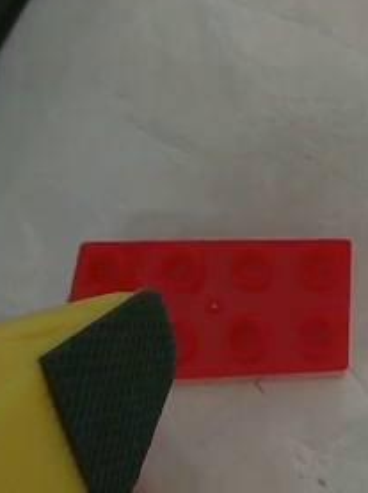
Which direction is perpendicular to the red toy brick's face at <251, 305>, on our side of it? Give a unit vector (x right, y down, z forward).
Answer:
(-0.12, -0.16, -0.98)
